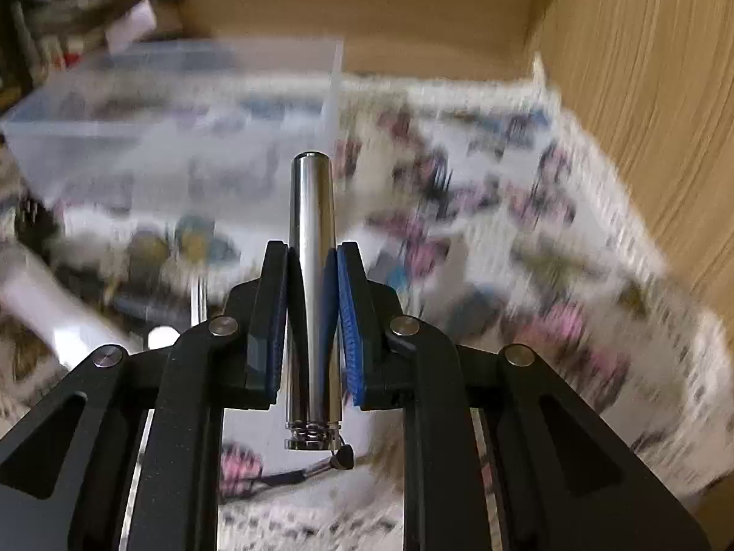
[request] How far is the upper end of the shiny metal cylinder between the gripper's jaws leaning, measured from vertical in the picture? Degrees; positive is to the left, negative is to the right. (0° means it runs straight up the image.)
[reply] 1
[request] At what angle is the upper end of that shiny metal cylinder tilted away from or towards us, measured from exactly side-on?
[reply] 19 degrees away
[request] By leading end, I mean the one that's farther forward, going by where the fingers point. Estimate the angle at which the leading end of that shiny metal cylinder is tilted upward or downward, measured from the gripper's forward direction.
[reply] 38 degrees up
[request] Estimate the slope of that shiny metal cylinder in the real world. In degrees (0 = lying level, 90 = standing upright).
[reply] 16 degrees
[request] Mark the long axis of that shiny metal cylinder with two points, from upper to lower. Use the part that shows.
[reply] 311,152 and 315,450
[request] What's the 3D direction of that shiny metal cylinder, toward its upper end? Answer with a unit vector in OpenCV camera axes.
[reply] (-0.08, -0.94, 0.34)
